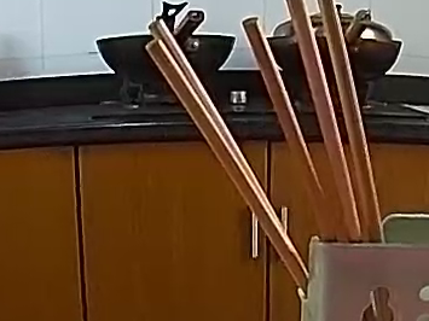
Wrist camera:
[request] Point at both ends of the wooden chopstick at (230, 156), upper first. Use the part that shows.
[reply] (149, 27) and (307, 287)
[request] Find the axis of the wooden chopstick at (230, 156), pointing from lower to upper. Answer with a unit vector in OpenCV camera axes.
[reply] [-0.48, -0.79, -0.37]
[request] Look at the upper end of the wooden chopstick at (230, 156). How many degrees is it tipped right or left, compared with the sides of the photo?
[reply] left by 31 deg
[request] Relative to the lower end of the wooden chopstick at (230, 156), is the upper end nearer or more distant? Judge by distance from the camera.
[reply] nearer
